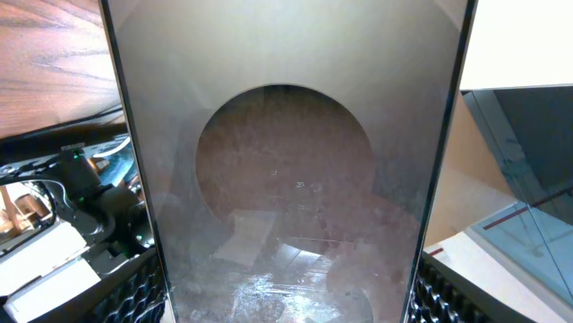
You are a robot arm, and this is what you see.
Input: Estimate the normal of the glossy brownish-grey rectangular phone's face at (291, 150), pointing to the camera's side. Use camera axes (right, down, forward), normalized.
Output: x=-0.06, y=0.36, z=-0.93
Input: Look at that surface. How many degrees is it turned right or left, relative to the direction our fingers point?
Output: 3° left
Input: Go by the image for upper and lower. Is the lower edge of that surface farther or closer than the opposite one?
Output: Farther
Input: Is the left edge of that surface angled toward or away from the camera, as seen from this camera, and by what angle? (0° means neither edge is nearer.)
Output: 2° away
